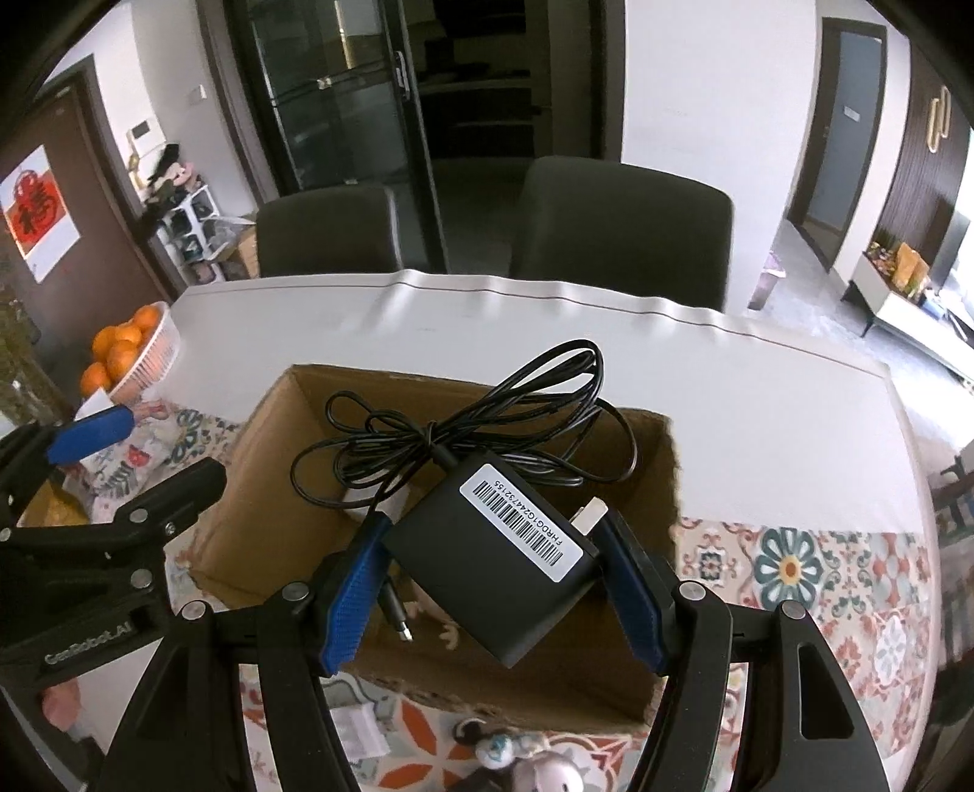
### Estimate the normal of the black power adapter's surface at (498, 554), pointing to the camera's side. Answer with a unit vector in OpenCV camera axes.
[0.00, -0.45, -0.89]

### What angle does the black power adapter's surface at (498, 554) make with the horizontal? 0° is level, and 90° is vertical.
12 degrees

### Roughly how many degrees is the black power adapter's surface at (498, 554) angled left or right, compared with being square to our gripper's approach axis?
0 degrees

